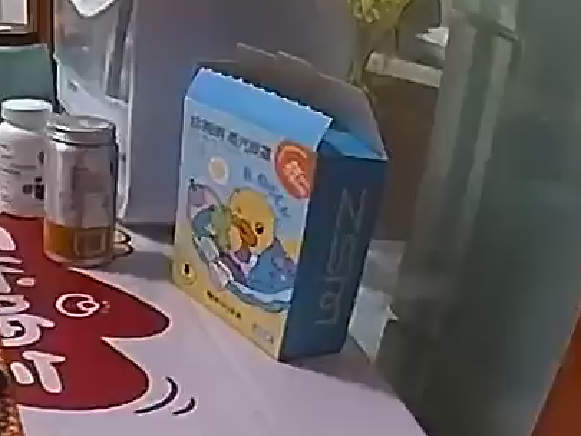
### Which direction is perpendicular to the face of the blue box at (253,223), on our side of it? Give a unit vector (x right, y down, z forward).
(-0.71, 0.08, -0.70)

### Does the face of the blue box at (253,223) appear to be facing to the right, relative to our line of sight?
No.

